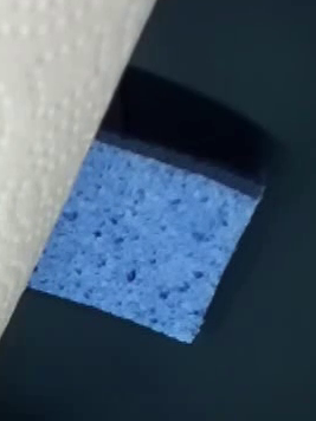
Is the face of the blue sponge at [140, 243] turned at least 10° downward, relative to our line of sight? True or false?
true
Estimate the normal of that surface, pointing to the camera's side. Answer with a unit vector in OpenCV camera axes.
x=0.08, y=0.37, z=-0.93
